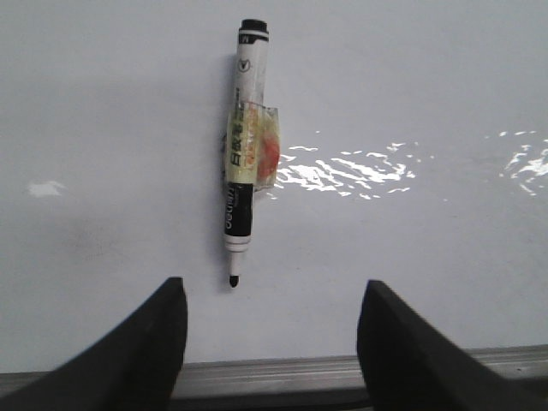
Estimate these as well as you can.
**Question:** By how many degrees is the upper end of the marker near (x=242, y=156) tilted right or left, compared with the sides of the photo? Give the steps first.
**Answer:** Ends: upper (x=251, y=19); lower (x=232, y=287)
Result: 4 degrees right

